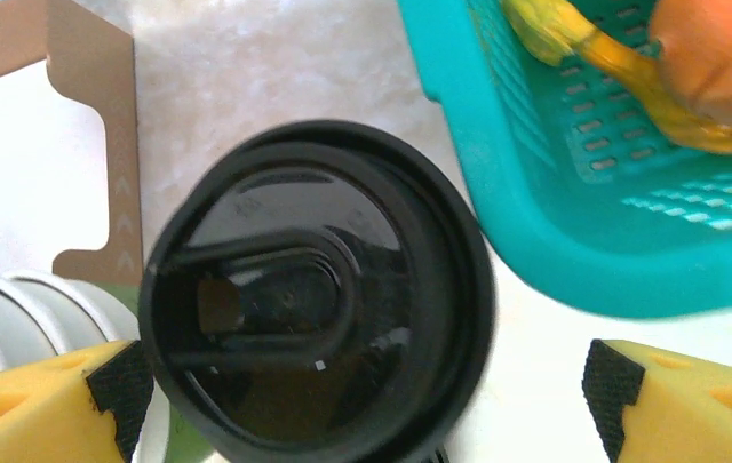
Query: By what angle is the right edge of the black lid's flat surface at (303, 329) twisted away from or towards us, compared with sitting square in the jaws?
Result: 18° towards
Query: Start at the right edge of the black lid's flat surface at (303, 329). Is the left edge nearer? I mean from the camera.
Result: No
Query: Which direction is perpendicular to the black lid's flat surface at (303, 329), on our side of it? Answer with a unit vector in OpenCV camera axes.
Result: x=-0.31, y=-0.08, z=-0.95
